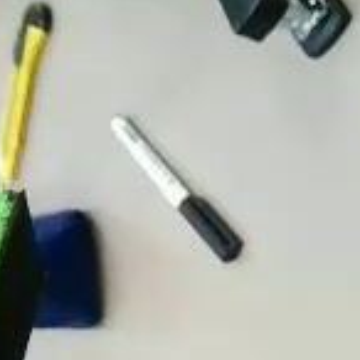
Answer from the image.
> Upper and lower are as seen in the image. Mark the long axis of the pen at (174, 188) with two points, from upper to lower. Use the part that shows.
(113, 118) and (236, 256)
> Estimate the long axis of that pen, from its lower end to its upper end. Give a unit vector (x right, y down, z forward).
[-0.50, -0.55, 0.66]
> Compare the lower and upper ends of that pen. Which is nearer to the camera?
The lower end.
